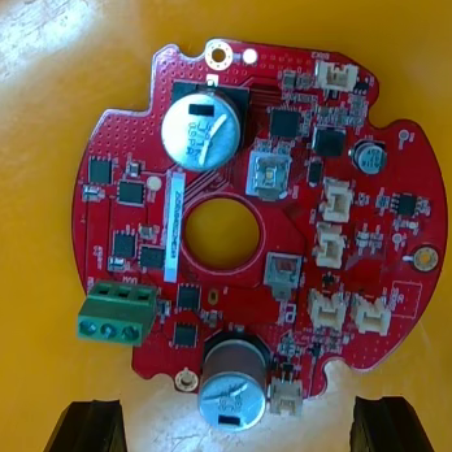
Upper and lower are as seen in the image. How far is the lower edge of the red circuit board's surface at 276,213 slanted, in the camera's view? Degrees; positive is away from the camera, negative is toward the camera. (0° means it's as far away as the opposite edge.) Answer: 18
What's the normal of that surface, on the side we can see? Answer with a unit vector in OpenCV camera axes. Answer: x=-0.07, y=0.33, z=-0.94
